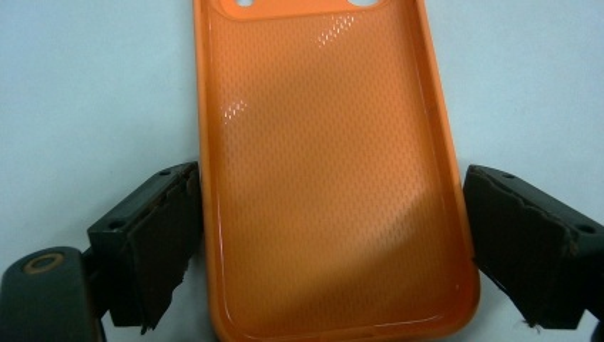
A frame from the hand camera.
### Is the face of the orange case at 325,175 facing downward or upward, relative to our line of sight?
Upward.

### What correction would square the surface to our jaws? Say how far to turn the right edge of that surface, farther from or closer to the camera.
0 degrees.

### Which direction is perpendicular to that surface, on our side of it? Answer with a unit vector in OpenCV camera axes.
x=0.00, y=-0.18, z=-0.98

